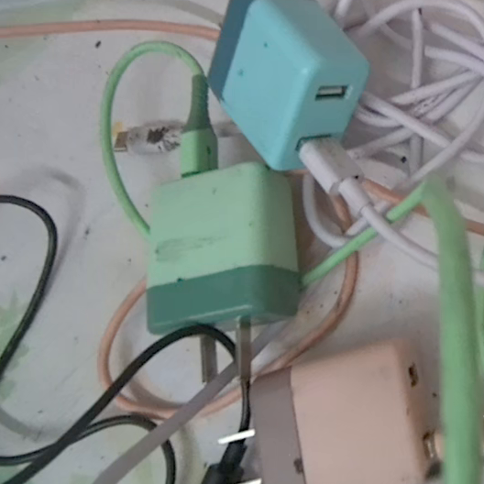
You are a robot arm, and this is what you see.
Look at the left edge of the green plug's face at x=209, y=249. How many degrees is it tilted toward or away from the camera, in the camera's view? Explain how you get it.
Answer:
Normal (right, down, forward): (-0.49, -0.23, -0.84)
Result: Away by 33°.
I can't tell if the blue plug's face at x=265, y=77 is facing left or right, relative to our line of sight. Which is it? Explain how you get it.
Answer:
Normal (right, down, forward): (-0.74, 0.27, -0.61)
Result: Left.
